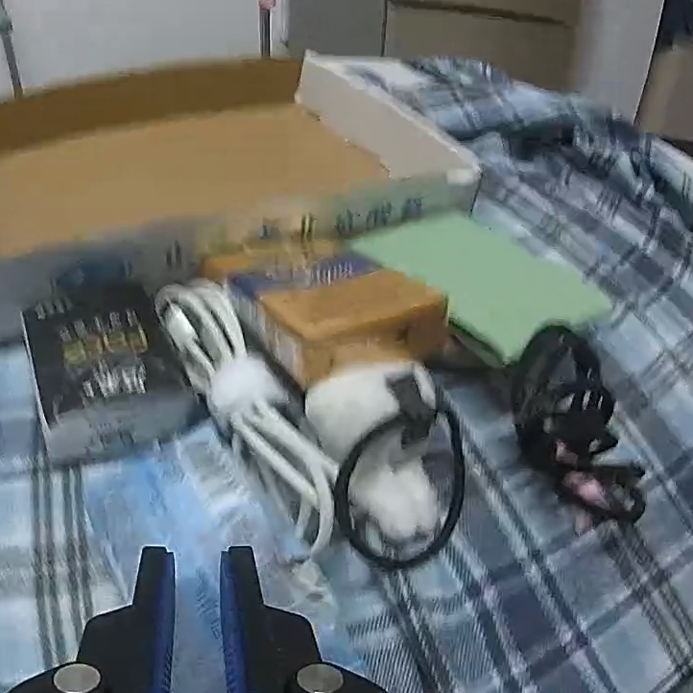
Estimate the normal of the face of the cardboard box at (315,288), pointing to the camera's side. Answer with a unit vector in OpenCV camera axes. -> x=-0.01, y=-0.88, z=-0.47
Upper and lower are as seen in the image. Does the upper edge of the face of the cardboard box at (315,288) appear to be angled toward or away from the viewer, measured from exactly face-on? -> Away from the viewer.
